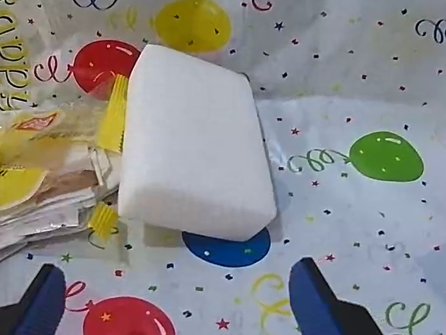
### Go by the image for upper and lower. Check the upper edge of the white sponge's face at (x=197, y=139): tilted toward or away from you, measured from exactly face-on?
away

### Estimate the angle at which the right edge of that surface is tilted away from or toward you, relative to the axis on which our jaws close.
away by 18 degrees

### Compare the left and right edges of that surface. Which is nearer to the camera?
left

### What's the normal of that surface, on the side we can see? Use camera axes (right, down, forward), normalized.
(0.40, -0.51, -0.76)

